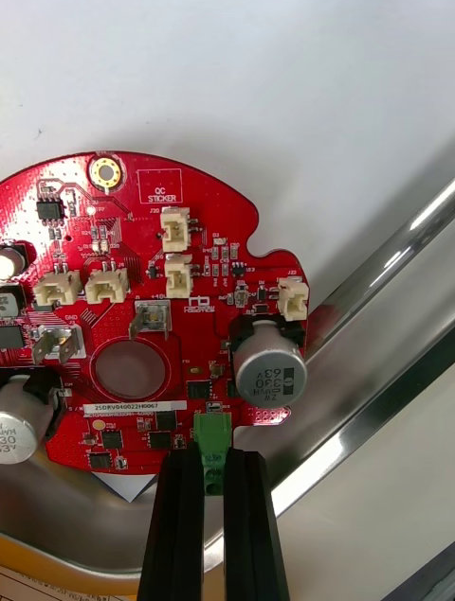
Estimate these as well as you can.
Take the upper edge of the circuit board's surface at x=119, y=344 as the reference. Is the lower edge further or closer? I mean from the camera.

further

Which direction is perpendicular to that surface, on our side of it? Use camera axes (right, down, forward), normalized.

x=0.10, y=0.39, z=-0.92

